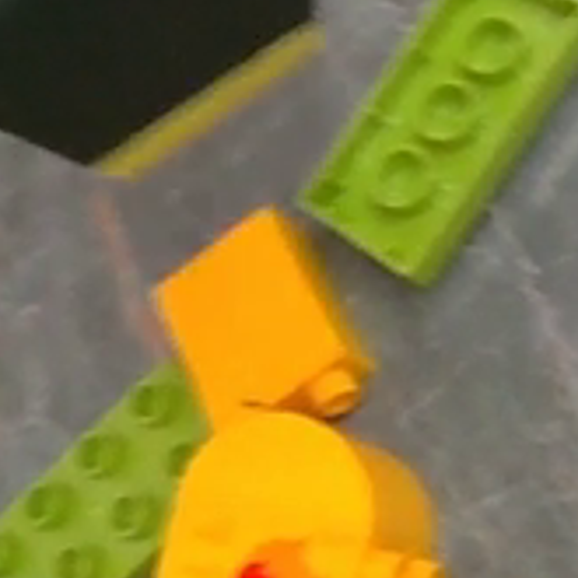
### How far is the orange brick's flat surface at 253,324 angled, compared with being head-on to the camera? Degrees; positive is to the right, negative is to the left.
-31

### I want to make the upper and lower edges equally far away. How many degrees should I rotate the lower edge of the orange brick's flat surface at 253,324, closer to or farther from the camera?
turn it farther from the camera by 17°

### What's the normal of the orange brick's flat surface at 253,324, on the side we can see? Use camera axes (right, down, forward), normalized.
x=-0.48, y=-0.27, z=-0.83

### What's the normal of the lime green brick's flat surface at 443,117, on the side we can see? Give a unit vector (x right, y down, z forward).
x=-0.48, y=-0.27, z=-0.84

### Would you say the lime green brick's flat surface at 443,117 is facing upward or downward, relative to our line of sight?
up

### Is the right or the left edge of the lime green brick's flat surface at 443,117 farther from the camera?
left

